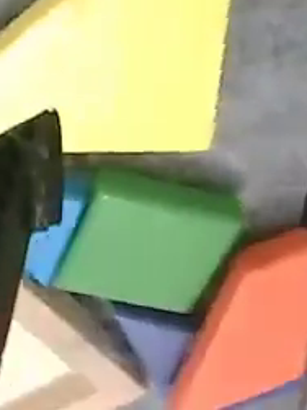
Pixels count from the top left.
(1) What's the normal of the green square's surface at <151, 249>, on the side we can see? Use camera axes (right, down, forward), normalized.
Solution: x=0.08, y=0.74, z=-0.67
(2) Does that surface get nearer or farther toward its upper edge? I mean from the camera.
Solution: nearer
